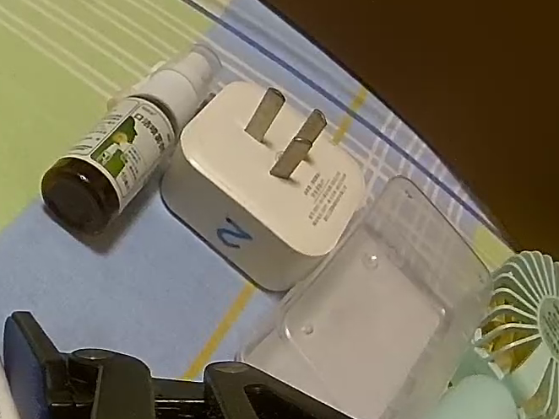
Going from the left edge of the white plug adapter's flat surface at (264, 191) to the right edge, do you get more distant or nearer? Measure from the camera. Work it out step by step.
Normal (right, down, forward): [0.39, -0.50, -0.77]
Result: more distant
